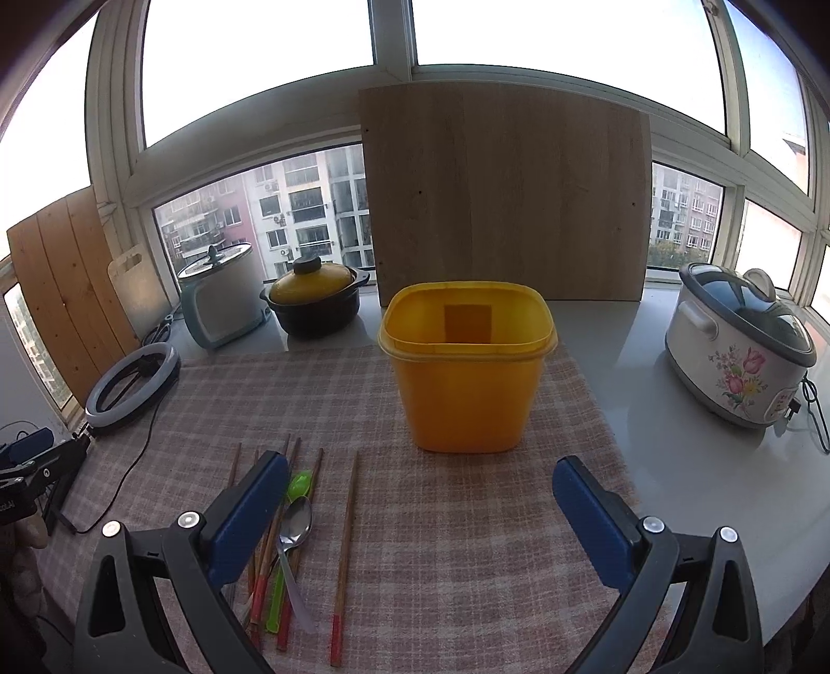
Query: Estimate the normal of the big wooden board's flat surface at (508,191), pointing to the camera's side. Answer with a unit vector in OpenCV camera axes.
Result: [-0.03, 0.44, -0.90]
